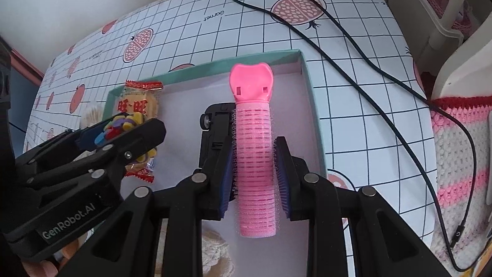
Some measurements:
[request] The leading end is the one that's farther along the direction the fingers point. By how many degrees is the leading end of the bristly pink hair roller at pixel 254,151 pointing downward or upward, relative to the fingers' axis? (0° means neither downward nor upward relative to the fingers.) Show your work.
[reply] Ends: upper 251,63; lower 257,237
Axis, lower to upper (right, down, forward): x=-0.03, y=-1.00, z=-0.03
Fingers: x=0.03, y=-0.48, z=0.88
Result: up by 63 degrees
